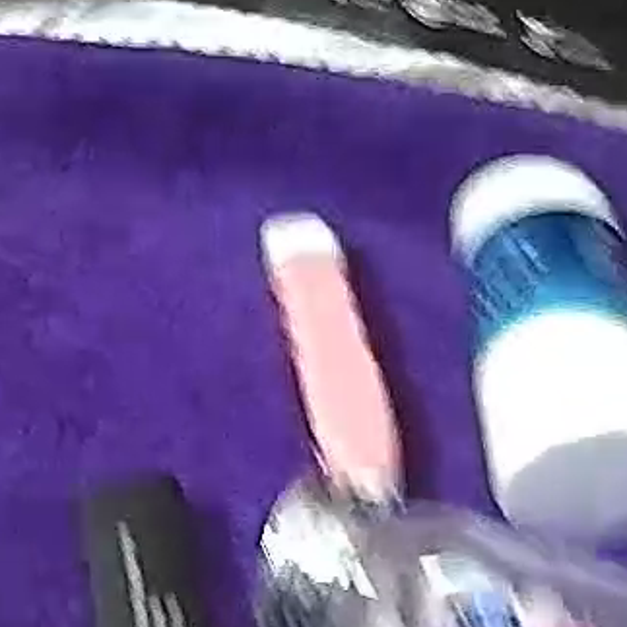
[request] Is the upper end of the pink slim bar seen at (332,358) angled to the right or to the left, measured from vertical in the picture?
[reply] To the left.
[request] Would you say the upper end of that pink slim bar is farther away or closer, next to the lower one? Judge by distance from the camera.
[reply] Farther away.
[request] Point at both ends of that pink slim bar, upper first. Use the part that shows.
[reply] (288,214) and (373,503)
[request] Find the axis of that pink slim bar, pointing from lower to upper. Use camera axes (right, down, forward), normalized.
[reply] (-0.20, -0.68, 0.71)
